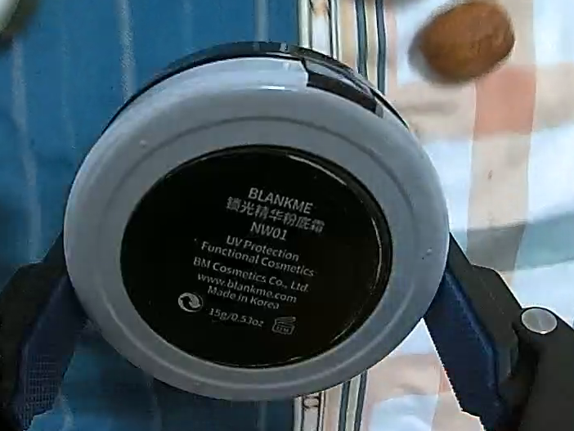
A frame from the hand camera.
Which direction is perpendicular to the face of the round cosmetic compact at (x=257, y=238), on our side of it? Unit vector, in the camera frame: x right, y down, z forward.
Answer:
x=0.02, y=0.40, z=-0.92
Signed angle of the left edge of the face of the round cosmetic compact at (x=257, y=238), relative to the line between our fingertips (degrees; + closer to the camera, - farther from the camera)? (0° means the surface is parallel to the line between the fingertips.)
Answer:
-3
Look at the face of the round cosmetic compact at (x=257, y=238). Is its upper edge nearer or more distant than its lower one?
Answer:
nearer
